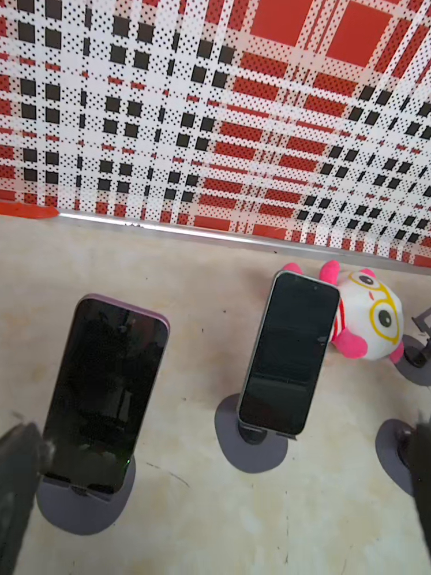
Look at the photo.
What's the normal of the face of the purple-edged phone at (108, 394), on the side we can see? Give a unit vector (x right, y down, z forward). [0.02, 0.33, -0.94]
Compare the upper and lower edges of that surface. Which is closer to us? upper
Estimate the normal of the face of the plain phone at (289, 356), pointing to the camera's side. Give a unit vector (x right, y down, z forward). [0.10, 0.19, -0.98]
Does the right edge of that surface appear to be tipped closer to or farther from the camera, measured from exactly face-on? farther
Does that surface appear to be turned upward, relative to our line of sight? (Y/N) N
